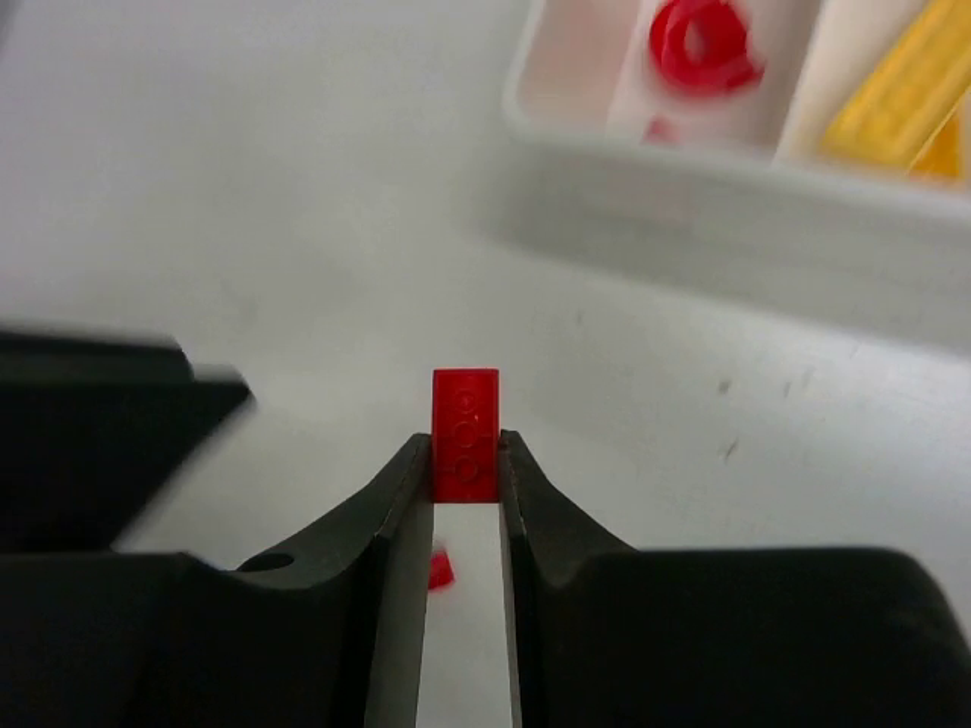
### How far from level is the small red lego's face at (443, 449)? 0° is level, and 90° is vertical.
25 deg

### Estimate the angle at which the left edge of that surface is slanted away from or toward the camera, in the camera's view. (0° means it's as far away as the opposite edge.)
3 deg toward the camera

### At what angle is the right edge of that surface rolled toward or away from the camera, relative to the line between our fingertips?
8 deg away from the camera

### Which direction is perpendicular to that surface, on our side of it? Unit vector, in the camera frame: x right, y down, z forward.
(0.12, -0.18, -0.98)

